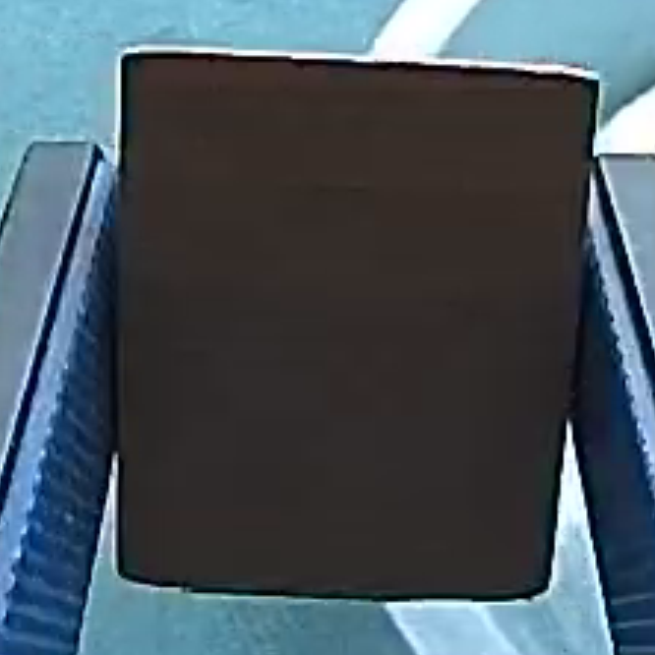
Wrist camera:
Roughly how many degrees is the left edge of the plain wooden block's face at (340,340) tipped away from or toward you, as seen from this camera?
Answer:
2 degrees away
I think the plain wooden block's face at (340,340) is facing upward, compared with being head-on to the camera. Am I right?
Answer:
No
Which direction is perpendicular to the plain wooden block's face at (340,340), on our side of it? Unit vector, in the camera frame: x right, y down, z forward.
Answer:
(-0.04, 0.40, -0.91)
